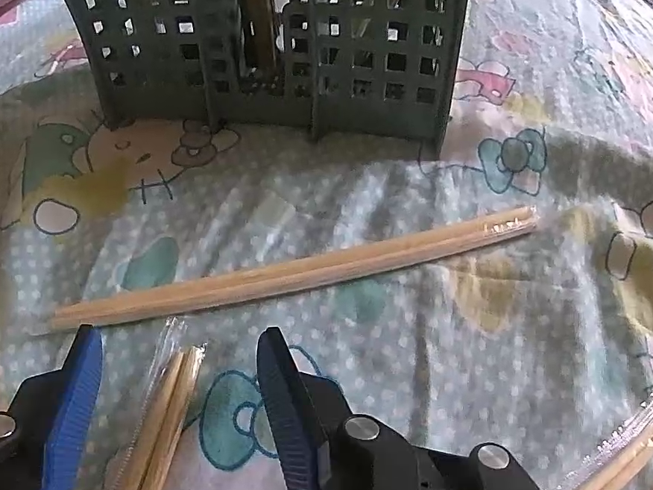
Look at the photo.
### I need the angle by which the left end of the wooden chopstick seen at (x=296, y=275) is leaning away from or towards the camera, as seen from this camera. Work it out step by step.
Ends: left (x=47, y=319); right (x=537, y=217)
Axis, right to left (right, down, forward): (-0.95, 0.19, -0.23)
Result: towards by 12°

